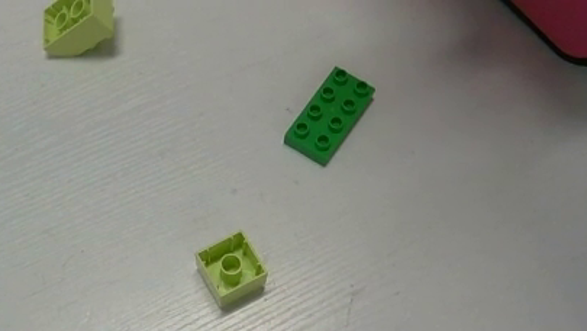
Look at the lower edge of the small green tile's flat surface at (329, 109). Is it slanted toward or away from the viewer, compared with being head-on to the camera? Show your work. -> Normal (right, down, forward): [0.15, -0.49, -0.86]
Result: Toward the viewer.
